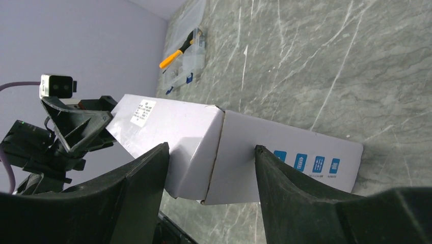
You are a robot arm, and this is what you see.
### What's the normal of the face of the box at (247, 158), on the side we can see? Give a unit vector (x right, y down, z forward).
(0.54, 0.17, -0.82)

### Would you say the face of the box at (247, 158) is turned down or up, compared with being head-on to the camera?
down

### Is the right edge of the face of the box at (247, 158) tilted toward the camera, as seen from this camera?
no

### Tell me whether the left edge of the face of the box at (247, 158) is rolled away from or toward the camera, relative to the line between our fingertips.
toward

